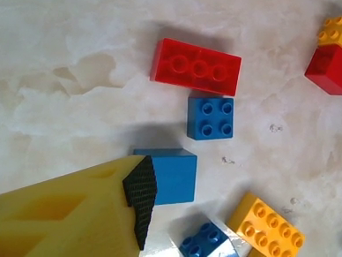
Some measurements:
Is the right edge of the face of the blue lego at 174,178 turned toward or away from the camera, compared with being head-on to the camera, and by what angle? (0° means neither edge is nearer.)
away from the camera by 18 degrees
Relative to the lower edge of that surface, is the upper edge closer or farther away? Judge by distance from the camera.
closer
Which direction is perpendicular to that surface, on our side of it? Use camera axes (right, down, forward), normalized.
[0.28, 0.13, -0.95]
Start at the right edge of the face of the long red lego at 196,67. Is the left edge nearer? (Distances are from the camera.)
yes
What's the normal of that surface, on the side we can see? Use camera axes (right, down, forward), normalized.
[0.26, 0.19, -0.95]
